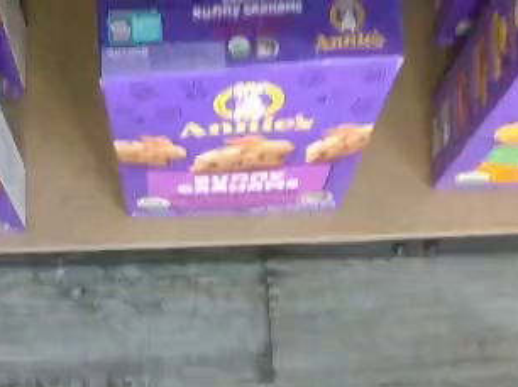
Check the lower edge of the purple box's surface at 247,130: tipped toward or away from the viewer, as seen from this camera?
away
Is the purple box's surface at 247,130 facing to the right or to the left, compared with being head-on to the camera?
right
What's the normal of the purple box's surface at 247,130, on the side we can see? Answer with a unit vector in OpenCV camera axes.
[0.07, 0.94, -0.34]
